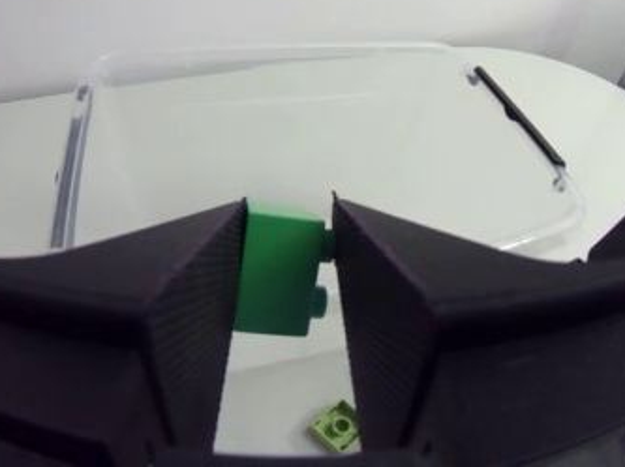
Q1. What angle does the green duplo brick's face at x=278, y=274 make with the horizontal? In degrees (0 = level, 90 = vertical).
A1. 51°

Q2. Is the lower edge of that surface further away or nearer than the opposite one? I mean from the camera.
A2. Further away

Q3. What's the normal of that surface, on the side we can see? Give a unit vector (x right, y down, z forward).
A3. [0.11, 0.29, -0.95]

